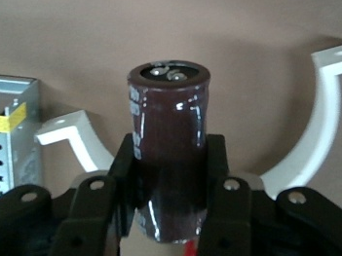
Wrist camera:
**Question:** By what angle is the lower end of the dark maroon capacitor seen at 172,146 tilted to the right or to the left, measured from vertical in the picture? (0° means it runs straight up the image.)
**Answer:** Right by 1°

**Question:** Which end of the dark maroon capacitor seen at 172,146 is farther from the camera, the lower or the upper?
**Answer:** Lower

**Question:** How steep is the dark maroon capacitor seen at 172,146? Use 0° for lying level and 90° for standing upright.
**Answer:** 5°

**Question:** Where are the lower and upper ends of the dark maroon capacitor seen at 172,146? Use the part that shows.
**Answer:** 173,242 and 170,61

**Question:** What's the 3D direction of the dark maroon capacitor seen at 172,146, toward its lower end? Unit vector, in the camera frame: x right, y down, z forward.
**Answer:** [0.02, 0.90, 0.43]

